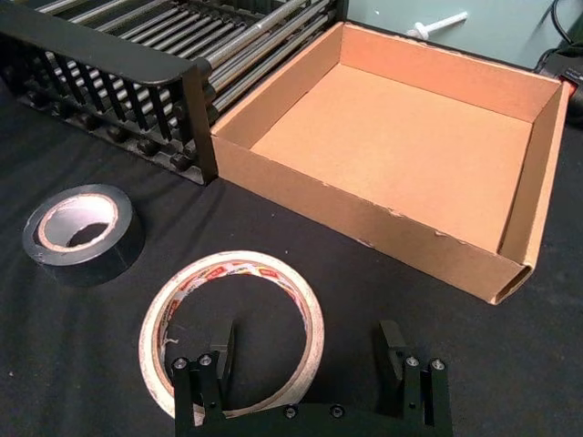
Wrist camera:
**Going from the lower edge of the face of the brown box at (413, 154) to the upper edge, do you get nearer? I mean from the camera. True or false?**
false

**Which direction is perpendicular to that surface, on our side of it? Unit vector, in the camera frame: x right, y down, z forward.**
(0.01, -0.63, -0.77)

